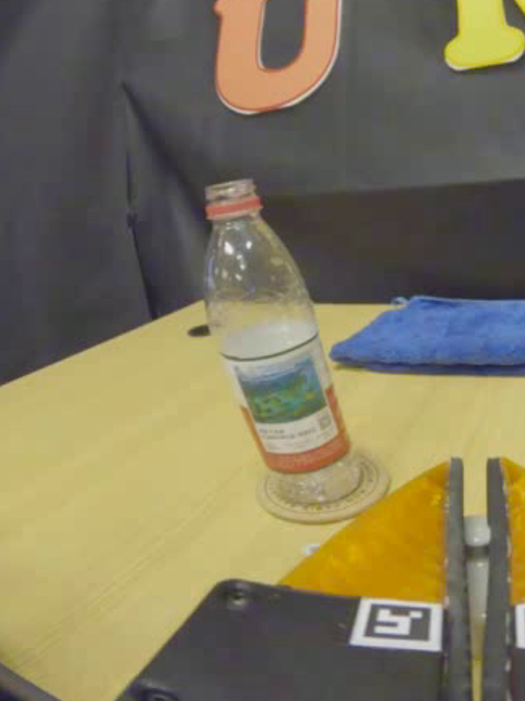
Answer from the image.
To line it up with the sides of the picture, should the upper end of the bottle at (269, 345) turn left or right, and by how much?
Turn it 16 deg right
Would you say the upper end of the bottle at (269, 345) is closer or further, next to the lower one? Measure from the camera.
Closer
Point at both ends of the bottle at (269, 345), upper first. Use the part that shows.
(233, 181) and (326, 504)
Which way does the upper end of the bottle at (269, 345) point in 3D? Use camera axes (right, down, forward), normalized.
[-0.23, -0.95, -0.22]
